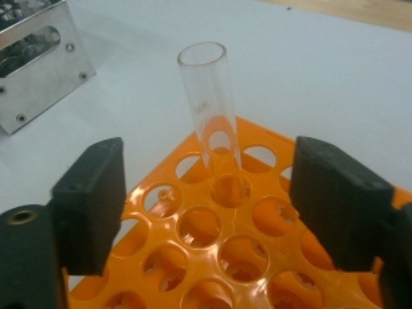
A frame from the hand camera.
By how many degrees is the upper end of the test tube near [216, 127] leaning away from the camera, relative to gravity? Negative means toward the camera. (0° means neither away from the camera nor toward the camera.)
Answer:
4
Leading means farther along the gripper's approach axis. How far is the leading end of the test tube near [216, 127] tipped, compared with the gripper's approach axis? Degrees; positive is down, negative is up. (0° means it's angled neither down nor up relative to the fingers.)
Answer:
60
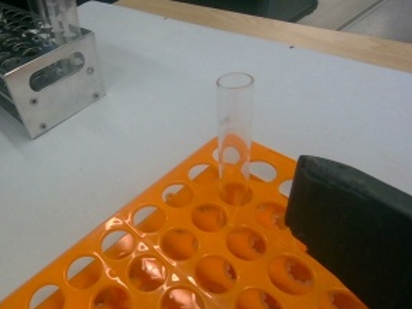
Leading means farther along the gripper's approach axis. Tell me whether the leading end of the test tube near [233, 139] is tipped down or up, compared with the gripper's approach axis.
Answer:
Down
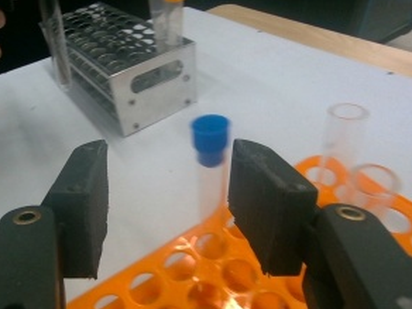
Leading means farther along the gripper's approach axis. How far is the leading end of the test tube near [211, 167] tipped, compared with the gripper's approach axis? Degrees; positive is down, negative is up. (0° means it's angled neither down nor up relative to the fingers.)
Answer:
66
